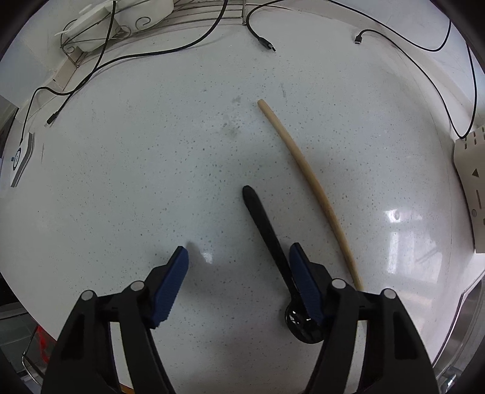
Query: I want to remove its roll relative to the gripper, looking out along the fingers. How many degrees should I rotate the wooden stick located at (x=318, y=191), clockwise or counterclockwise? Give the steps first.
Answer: Ends: upper (x=259, y=99); lower (x=361, y=291)
Axis, lower to upper (right, down, forward): x=-0.45, y=-0.88, z=0.16
Fingers: x=-0.02, y=-0.23, z=0.97
Result: turn it 29° clockwise
